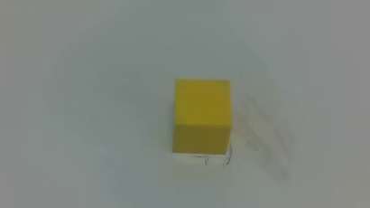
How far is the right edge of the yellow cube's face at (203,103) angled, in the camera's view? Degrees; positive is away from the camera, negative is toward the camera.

2

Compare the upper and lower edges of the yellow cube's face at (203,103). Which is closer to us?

Lower

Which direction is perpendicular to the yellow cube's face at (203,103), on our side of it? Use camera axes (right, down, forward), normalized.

(0.01, -0.56, -0.83)

